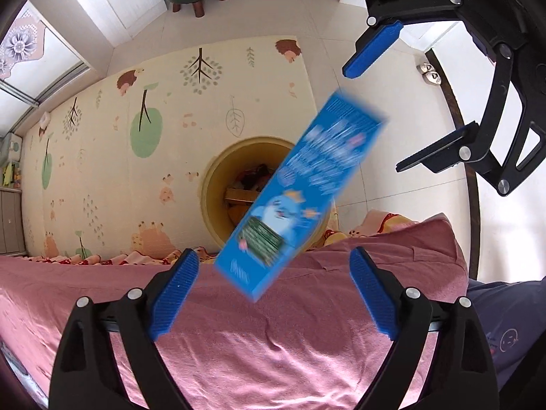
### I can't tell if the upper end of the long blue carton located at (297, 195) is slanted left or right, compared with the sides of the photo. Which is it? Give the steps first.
Ends: upper (358, 103); lower (232, 286)
Result: Right.

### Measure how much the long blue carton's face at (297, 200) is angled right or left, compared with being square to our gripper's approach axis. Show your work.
Normal (right, down, forward): (-0.40, 0.04, -0.92)
Fingers: (-0.01, -0.31, 0.95)
Result: 25 degrees left.

